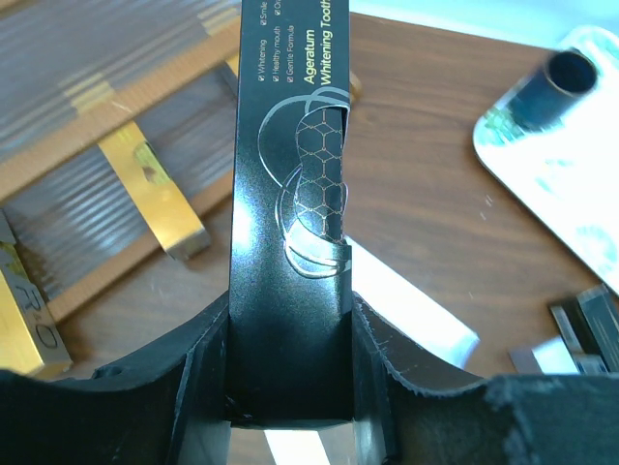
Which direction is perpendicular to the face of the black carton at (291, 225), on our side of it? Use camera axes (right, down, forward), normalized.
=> (0.07, -0.21, -0.97)
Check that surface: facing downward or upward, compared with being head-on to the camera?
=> Up.
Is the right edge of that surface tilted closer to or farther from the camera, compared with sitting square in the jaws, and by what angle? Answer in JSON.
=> {"direction": "farther", "degrees": 4}
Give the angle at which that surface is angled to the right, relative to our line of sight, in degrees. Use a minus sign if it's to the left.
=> 1
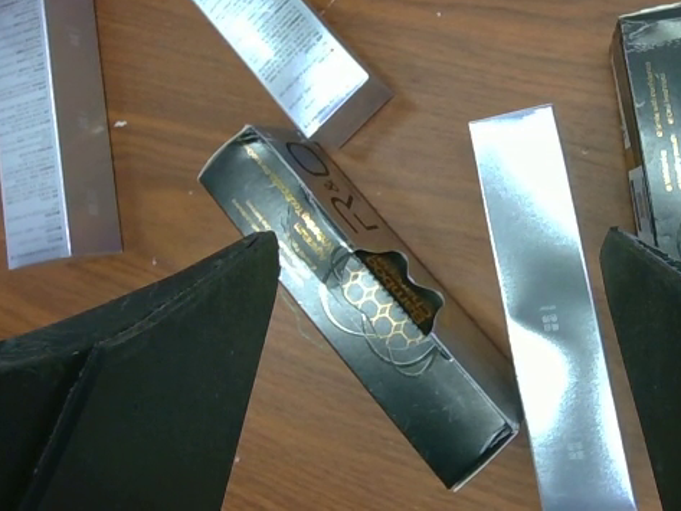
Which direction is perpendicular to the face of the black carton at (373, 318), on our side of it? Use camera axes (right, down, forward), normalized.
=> (-0.41, 0.07, -0.91)
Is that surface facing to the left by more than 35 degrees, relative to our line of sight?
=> Nope.
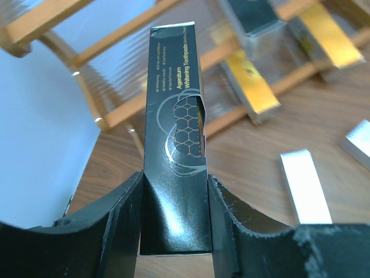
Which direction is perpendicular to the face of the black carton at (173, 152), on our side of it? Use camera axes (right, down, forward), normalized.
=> (-0.12, -0.45, -0.88)
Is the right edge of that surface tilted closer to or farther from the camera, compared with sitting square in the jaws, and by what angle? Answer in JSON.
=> {"direction": "closer", "degrees": 7}
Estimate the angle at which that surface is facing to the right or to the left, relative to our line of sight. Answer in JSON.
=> {"direction": "left", "degrees": 11}
